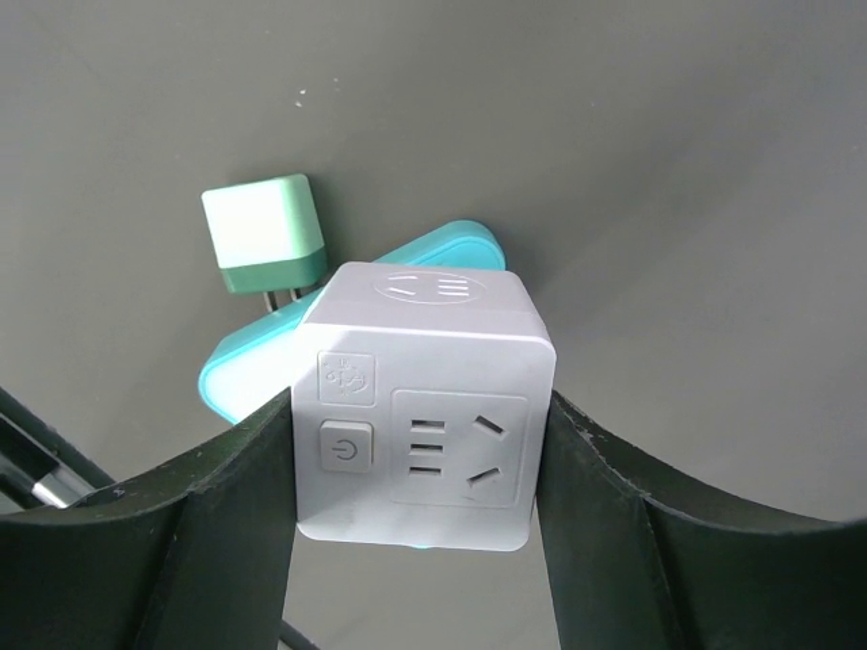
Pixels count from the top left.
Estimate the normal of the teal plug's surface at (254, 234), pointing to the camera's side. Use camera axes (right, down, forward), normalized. (-0.18, 0.30, -0.94)
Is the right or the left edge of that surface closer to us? Right
